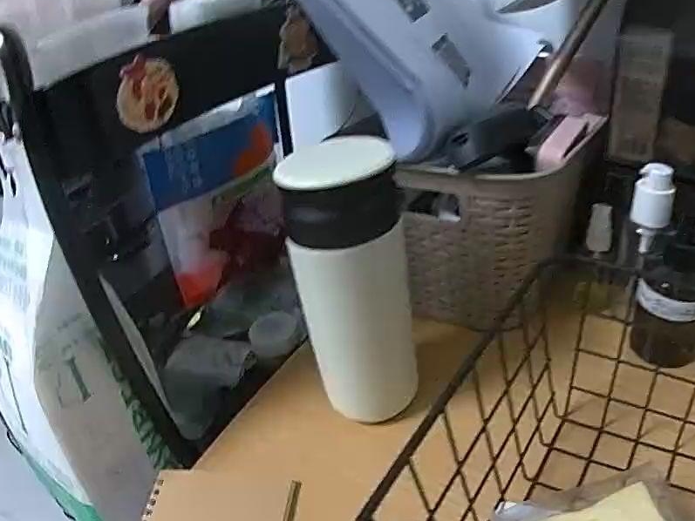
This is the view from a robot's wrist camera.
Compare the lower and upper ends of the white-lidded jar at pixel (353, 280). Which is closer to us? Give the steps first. Ends: lower (377, 421); upper (337, 138)
Axis, upper to lower (right, down, forward): x=0.13, y=0.85, z=0.50
Result: upper
